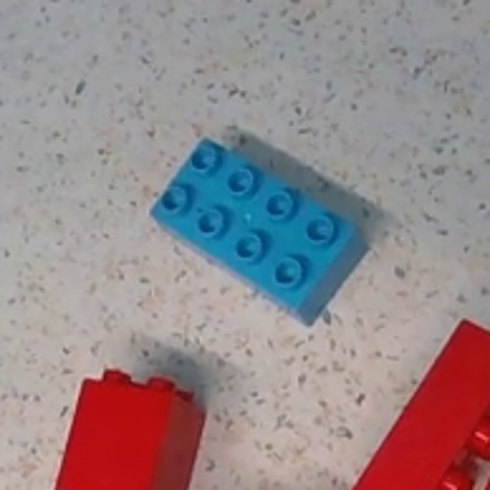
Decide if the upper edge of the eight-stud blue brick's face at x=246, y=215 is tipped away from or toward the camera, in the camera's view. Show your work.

Normal (right, down, forward): x=-0.29, y=-0.38, z=-0.87
Result: away

